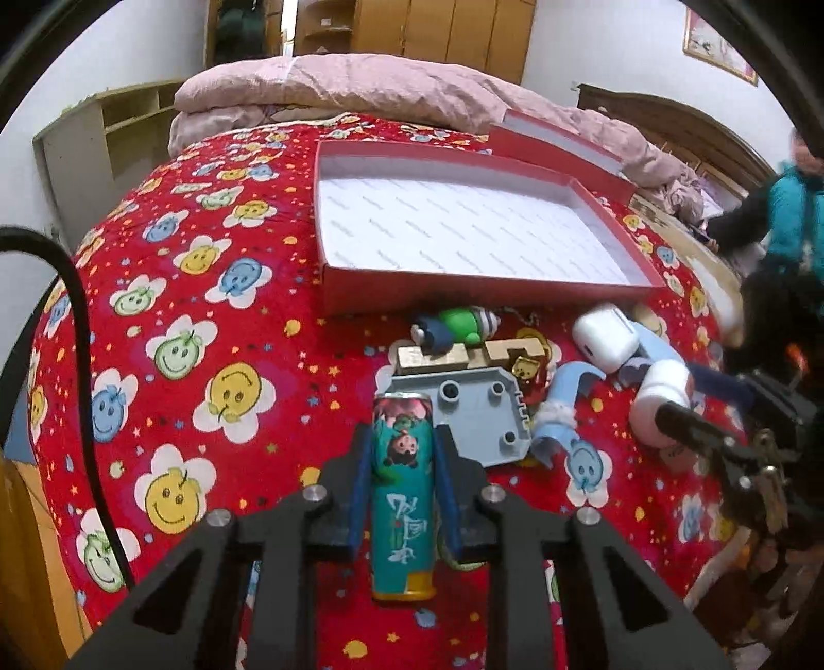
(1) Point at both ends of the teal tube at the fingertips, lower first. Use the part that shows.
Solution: (401, 600) and (404, 393)
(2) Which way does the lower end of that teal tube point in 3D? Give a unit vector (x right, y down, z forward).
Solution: [0.01, 0.88, -0.47]
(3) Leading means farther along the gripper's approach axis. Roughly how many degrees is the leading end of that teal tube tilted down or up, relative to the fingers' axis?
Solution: up by 50°
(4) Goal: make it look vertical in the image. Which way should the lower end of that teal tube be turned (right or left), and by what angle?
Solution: turn it right by 1°
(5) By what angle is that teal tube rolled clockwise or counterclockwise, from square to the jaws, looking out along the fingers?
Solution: clockwise by 1°
